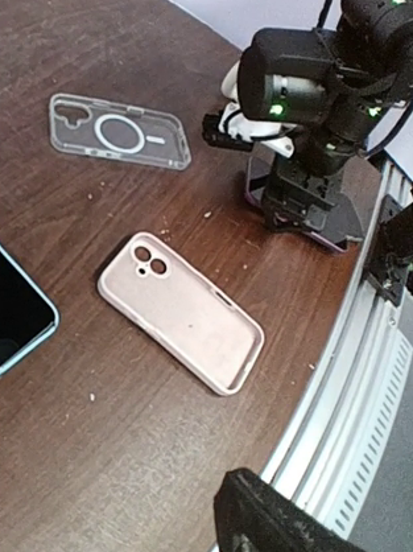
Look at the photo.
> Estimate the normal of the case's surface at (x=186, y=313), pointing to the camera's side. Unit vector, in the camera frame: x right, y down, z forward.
(0.50, -0.43, -0.75)
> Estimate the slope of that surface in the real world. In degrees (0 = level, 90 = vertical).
0°
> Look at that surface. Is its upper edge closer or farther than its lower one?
farther
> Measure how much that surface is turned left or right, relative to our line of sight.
30° right
